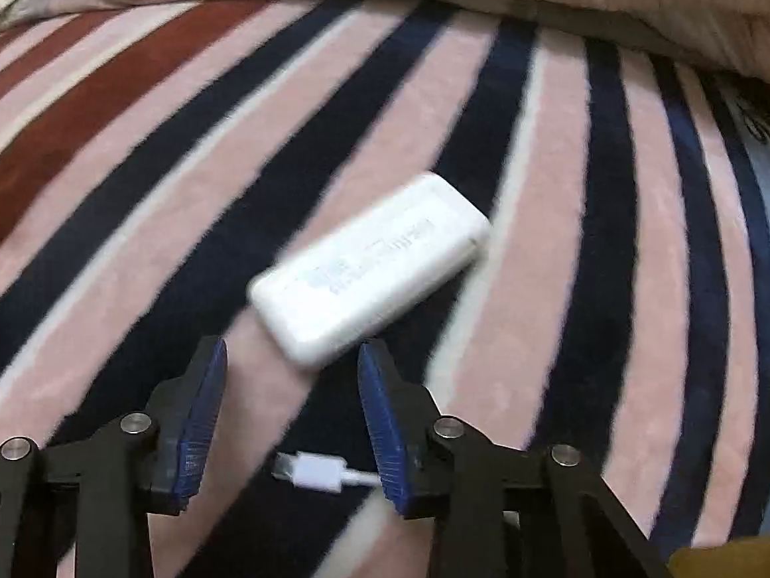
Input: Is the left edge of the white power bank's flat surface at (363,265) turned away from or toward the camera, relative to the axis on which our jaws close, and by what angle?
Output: away by 10°
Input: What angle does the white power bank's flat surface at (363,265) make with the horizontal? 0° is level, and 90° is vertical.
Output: 4°
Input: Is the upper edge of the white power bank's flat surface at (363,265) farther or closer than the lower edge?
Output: farther
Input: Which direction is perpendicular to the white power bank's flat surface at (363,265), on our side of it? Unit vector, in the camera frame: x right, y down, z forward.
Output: [0.05, -0.43, -0.90]
